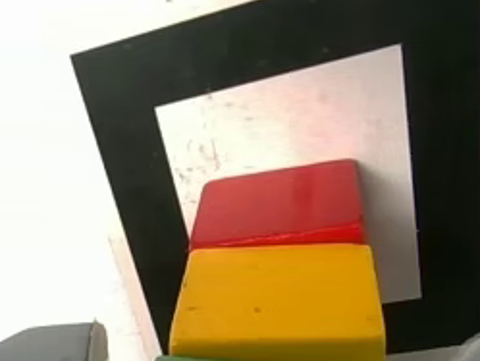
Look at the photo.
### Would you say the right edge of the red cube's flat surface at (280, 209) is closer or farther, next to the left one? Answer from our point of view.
Closer.

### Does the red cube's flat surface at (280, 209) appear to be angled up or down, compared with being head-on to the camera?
Up.

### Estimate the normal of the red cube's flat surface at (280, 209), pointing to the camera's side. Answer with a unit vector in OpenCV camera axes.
(-0.15, -0.91, -0.38)

